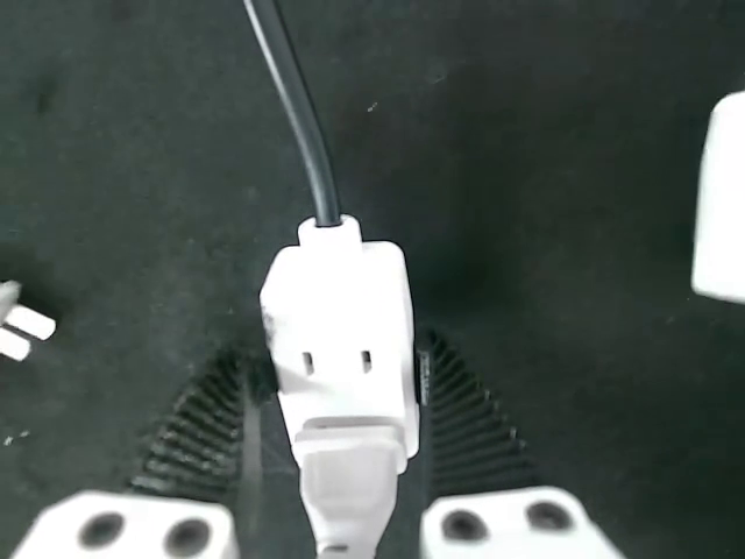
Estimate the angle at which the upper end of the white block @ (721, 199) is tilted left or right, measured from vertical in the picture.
Right by 3°.

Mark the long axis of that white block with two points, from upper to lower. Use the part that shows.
(726, 93) and (715, 301)

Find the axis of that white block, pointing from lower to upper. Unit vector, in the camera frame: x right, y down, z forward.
(-0.06, -0.98, -0.20)

